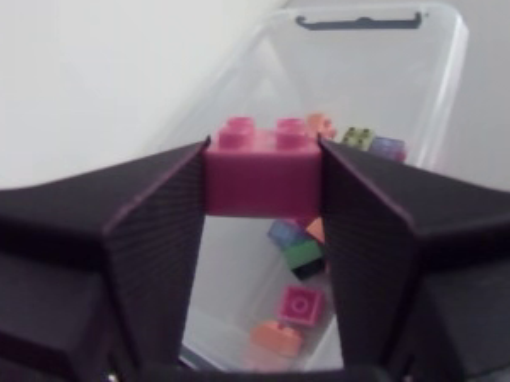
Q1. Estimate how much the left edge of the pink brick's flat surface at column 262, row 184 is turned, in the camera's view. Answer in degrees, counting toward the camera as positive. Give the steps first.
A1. Normal (right, down, forward): [-0.06, 0.40, -0.92]
Result: -3

